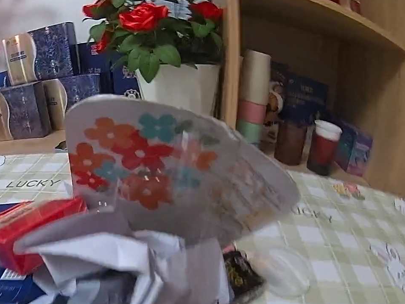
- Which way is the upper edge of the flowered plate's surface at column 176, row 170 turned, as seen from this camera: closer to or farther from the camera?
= Closer.
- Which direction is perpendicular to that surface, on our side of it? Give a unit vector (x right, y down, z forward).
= [-0.07, 0.57, -0.82]
